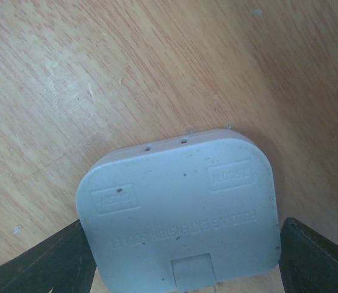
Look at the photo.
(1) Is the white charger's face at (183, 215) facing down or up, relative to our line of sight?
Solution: Down
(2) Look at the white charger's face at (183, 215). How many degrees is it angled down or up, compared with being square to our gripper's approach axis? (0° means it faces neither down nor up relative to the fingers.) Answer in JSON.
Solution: {"direction": "up", "degrees": 13}
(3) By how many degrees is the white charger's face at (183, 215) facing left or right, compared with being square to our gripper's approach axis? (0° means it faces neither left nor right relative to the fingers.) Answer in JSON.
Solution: {"direction": "right", "degrees": 1}
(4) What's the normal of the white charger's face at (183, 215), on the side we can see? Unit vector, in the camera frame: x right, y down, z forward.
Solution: (-0.06, 0.23, -0.97)
